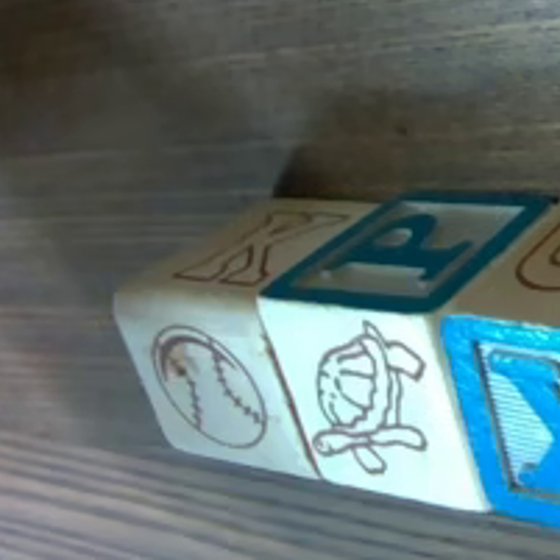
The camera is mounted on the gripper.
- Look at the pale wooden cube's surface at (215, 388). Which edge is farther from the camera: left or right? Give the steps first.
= Normal (right, down, forward): [-0.68, 0.49, -0.54]
Result: The left edge
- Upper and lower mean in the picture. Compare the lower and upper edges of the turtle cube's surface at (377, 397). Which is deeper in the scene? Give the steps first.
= Normal (right, down, forward): [-0.66, 0.50, -0.56]
Result: The lower edge
